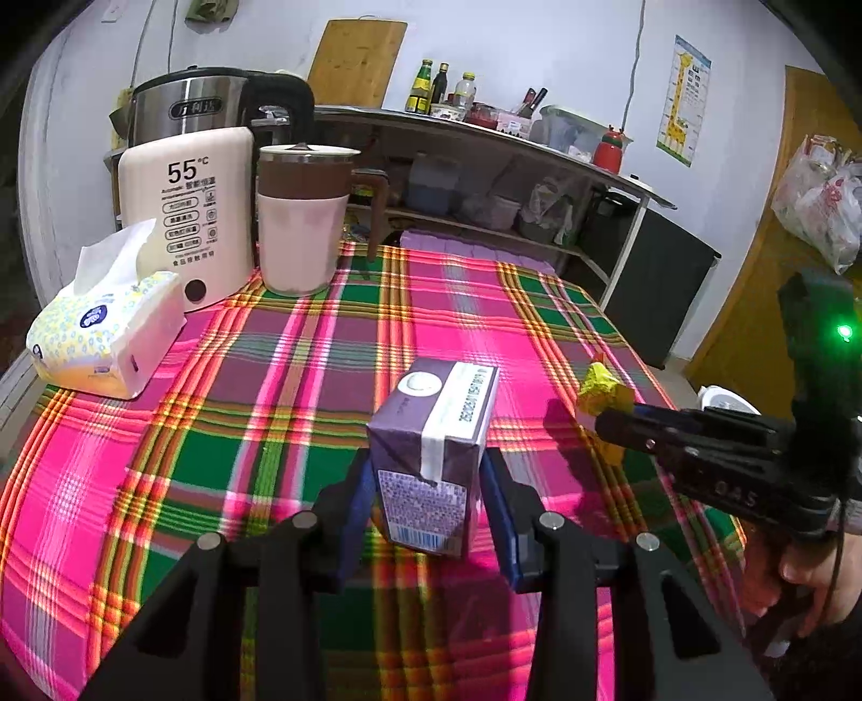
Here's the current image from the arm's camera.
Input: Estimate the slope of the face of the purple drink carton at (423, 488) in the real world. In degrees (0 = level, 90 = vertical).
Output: 81°
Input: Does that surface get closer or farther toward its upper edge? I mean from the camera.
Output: closer
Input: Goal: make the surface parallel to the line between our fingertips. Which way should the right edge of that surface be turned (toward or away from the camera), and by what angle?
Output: turn it 16° away from the camera
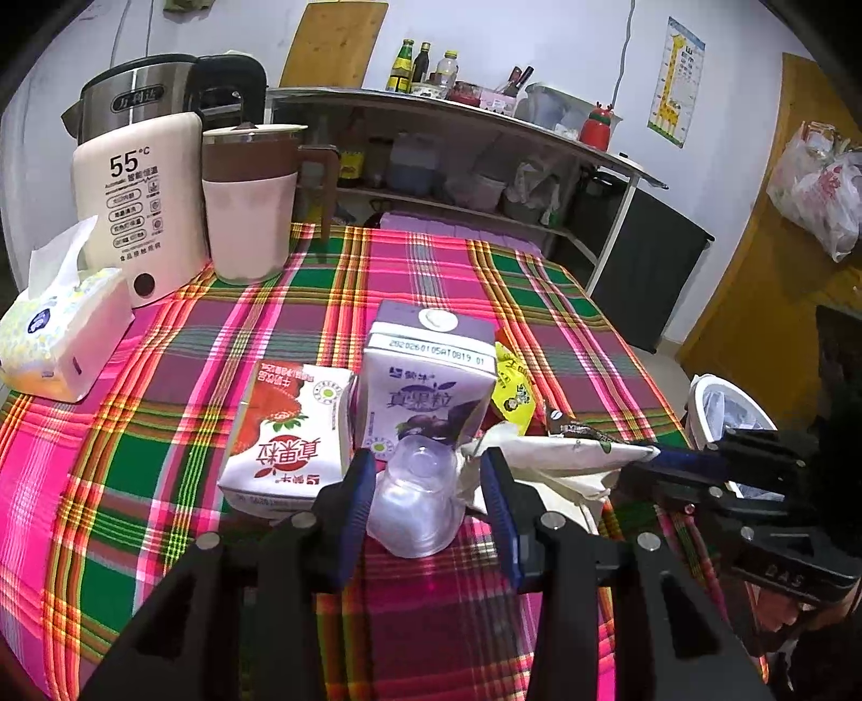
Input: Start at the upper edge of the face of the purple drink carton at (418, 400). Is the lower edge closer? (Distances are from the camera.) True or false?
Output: false
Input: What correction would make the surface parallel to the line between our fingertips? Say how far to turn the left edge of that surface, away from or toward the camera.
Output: turn it 5° toward the camera
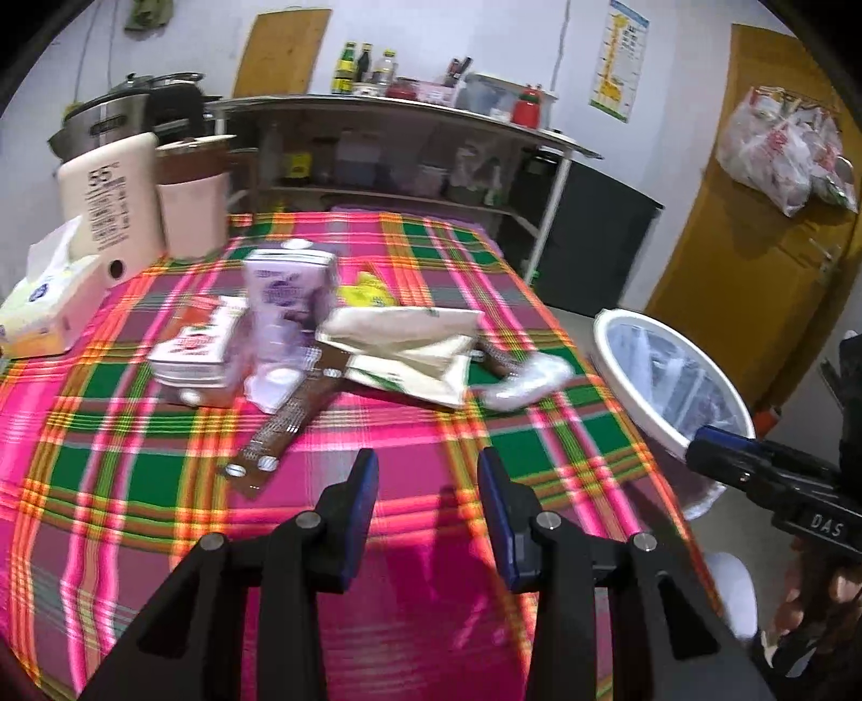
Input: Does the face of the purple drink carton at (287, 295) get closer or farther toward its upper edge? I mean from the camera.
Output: closer
